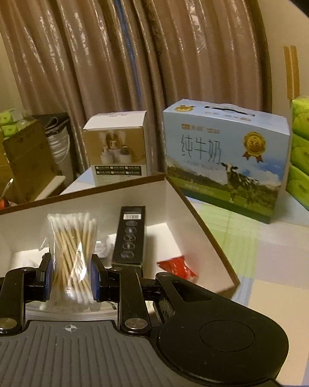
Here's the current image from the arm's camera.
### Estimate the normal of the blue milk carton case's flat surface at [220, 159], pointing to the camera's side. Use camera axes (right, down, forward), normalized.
x=-0.50, y=0.50, z=-0.71

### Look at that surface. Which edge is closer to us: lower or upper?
Upper

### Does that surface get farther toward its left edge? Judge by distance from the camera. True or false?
True

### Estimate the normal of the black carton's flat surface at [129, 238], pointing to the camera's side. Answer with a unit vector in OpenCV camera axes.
x=-0.03, y=-0.82, z=-0.58

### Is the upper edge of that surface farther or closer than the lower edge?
Farther

